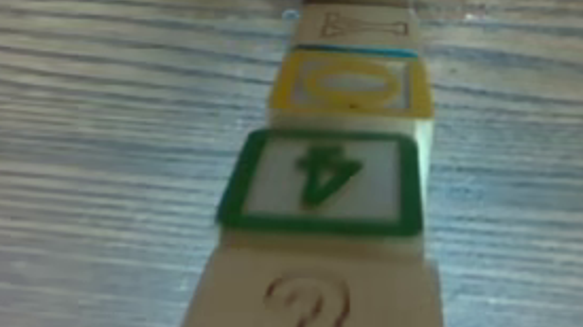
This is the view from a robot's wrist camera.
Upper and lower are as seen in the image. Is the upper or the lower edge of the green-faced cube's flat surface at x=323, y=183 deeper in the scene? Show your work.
Normal (right, down, forward): [-0.04, -0.84, -0.54]
Result: the upper edge
